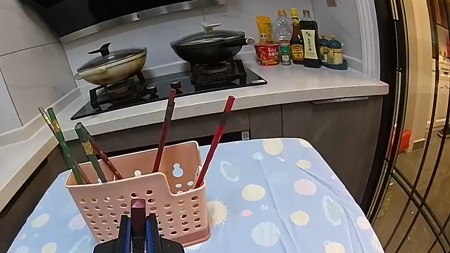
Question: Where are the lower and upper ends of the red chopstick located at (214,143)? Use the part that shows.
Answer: (195,190) and (232,96)

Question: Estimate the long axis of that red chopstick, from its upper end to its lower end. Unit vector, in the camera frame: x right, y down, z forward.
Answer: (-0.36, 0.93, 0.09)

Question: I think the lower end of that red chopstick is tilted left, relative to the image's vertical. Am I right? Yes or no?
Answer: Yes.

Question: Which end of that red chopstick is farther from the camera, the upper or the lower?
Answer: Lower.

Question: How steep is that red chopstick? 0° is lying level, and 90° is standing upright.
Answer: 58°.

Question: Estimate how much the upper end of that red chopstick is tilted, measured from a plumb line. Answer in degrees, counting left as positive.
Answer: -29

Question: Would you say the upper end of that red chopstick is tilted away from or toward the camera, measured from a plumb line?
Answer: Away.

